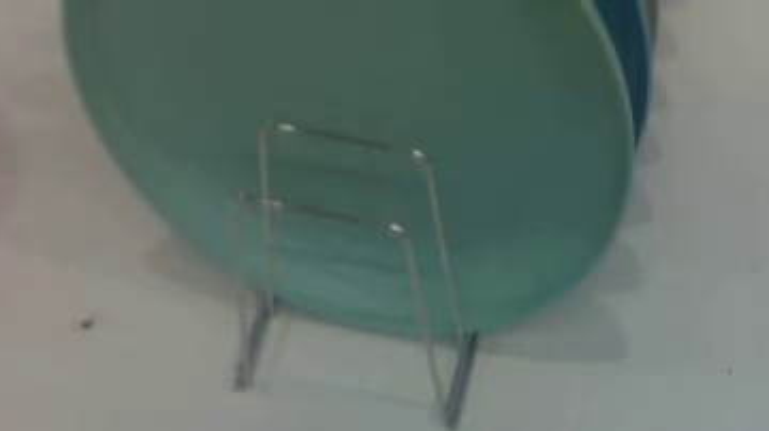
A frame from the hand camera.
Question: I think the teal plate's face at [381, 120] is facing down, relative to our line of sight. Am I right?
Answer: Yes.

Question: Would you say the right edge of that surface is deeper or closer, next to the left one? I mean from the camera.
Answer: Closer.

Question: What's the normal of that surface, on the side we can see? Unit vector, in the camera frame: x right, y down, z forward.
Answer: (-0.26, 0.59, -0.76)

